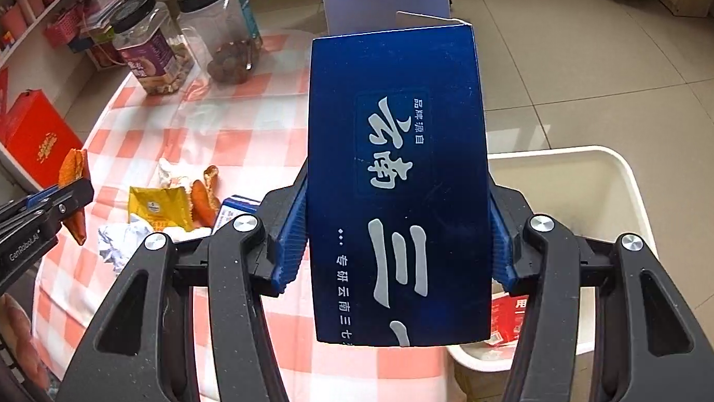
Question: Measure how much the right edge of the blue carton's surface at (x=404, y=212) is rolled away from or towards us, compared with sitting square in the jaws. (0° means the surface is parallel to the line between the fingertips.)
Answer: Towards by 5 degrees.

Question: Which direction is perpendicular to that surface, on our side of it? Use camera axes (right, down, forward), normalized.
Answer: [-0.20, 0.02, -0.98]

